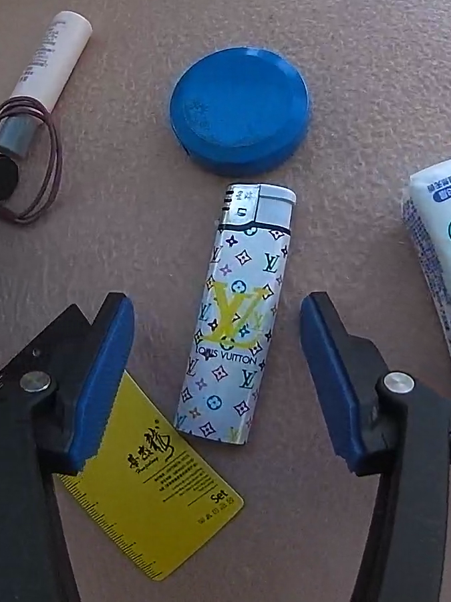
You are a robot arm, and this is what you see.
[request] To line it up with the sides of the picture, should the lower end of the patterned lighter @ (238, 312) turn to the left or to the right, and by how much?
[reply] turn it right by 12 degrees
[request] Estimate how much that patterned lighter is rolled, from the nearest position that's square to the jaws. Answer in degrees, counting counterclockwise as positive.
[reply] -15
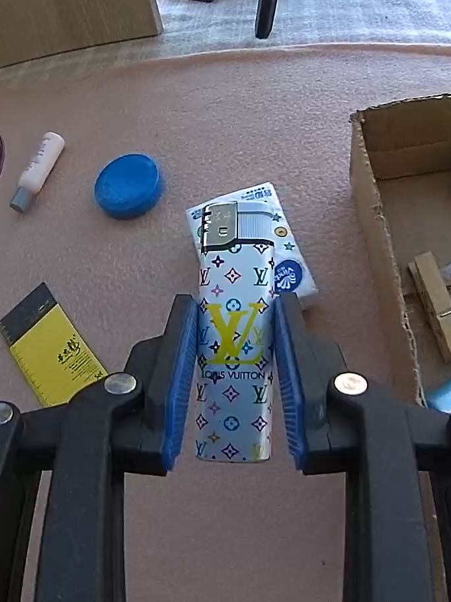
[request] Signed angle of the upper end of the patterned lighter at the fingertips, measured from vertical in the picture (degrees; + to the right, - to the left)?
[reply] 0
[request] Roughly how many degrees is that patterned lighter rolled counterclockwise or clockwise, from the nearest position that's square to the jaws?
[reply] 0 degrees
